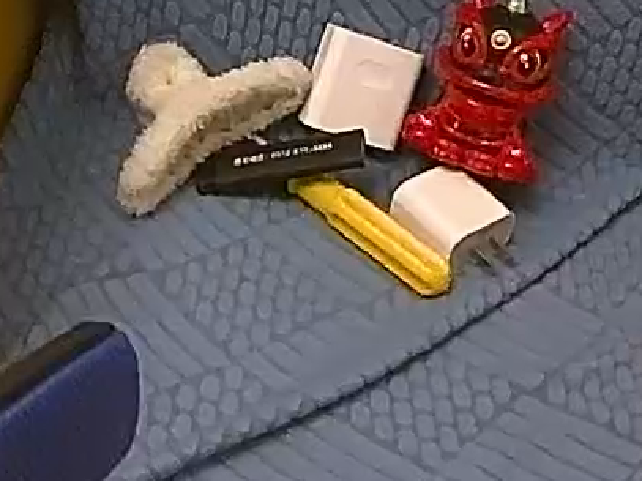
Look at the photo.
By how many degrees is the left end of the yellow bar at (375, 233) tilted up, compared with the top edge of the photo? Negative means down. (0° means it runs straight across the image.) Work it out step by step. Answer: Ends: left (300, 175); right (450, 290)
Result: 37
